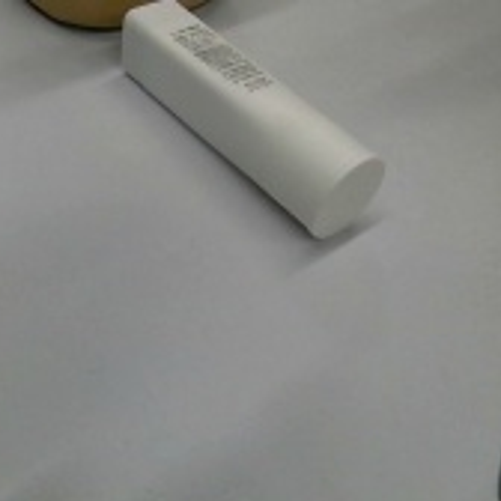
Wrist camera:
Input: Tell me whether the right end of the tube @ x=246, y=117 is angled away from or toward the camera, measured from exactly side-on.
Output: Toward the camera.
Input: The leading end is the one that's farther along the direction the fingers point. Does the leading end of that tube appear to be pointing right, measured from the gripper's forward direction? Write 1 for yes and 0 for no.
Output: 0
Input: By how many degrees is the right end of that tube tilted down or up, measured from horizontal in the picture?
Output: 40 deg down.
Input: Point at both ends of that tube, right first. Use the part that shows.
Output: x=362, y=213 and x=125, y=17
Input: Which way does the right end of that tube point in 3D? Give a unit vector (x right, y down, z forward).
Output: (0.65, 0.63, -0.43)
